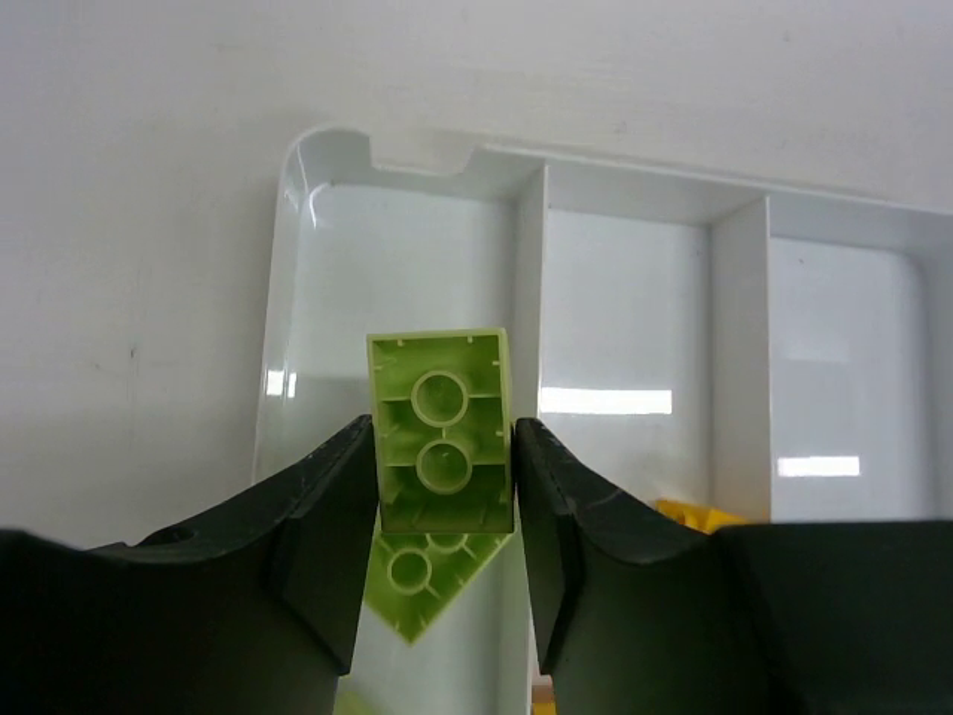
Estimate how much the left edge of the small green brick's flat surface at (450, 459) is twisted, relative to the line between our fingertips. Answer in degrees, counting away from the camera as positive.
6
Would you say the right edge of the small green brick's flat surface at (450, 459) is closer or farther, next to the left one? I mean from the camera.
Closer.
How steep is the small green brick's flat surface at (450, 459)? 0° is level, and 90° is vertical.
20 deg.
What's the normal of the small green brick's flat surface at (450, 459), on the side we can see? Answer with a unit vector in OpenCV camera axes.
x=-0.11, y=0.05, z=-0.99
